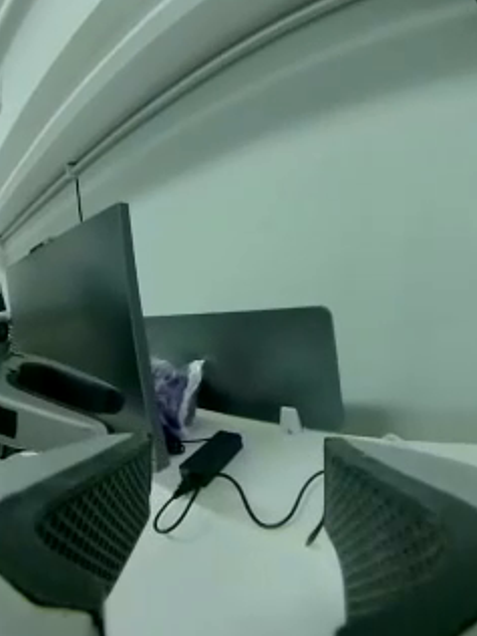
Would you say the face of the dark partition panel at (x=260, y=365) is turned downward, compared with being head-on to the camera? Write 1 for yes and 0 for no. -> 1
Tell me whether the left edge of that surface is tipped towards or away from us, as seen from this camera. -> Away from us.
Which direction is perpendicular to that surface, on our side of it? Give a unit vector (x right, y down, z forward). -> x=-0.53, y=0.23, z=-0.82
